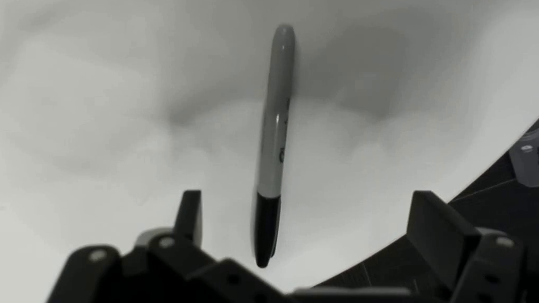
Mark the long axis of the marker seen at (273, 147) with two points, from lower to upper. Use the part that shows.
(261, 267) and (286, 24)

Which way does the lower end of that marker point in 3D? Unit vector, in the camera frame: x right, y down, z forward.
(-0.09, 0.95, 0.31)

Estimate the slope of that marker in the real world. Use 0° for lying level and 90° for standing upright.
6 degrees

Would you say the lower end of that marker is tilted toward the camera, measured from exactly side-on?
Nope

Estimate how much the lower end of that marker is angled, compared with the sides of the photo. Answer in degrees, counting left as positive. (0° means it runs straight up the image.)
6

